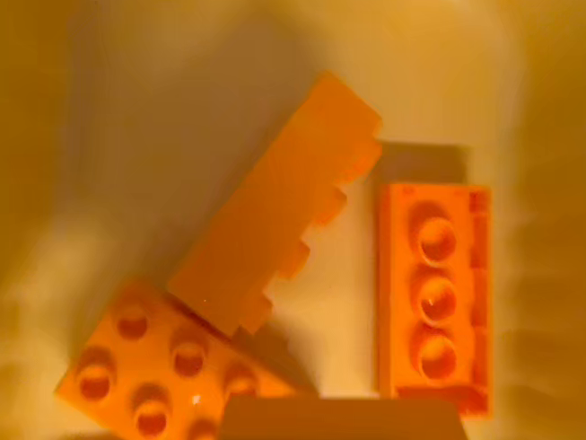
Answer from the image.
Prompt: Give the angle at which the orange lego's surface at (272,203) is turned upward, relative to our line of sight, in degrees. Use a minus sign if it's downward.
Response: 0

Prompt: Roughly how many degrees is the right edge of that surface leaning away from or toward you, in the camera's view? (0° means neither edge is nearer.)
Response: 5 deg away from me.

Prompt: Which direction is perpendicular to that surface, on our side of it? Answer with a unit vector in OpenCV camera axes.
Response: [0.12, 0.02, -0.99]

